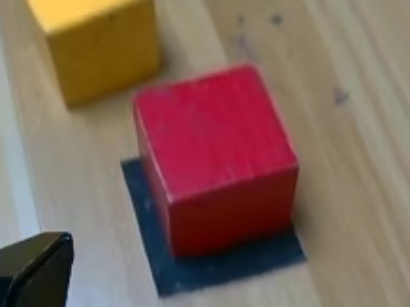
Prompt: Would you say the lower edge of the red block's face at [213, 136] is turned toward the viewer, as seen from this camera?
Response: Yes.

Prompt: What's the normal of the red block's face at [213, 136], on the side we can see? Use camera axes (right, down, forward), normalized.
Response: [-0.01, -0.54, -0.84]

